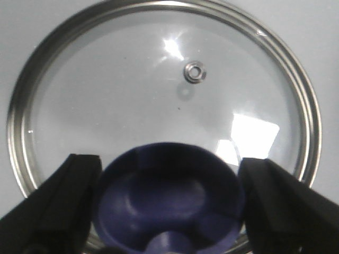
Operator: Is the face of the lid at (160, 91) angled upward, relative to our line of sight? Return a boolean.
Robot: False
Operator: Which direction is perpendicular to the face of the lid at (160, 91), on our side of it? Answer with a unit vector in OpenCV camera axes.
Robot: (0.01, 0.35, -0.94)
